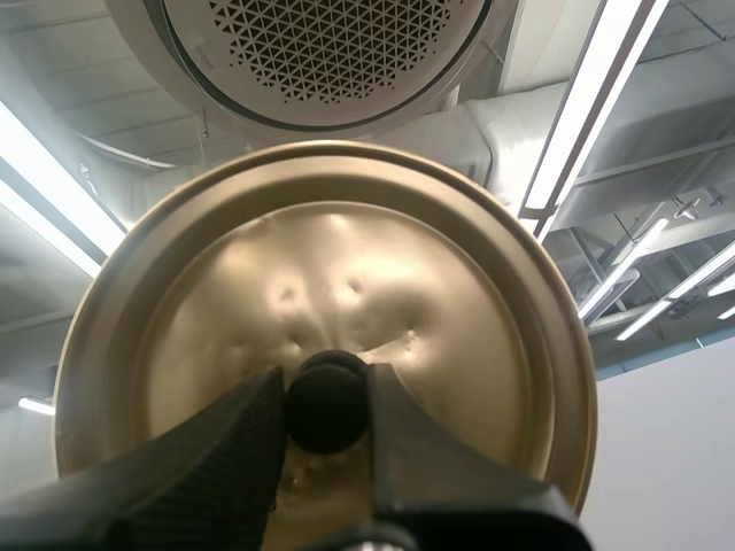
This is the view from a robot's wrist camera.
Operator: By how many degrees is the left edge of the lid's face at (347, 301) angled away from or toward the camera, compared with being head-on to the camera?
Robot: 2° away from the camera
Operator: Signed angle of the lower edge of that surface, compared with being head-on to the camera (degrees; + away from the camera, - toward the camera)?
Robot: -2
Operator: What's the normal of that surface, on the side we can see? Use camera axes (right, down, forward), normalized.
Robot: (0.00, -0.10, -1.00)
